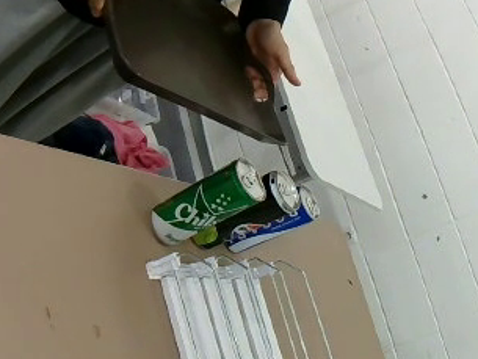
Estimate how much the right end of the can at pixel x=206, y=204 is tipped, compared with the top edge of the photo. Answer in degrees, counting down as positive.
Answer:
-29
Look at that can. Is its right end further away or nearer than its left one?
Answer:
Nearer.
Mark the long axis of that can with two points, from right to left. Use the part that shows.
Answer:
x=258, y=175 and x=155, y=233
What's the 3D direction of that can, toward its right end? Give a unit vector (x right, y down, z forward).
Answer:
(0.79, -0.44, -0.42)
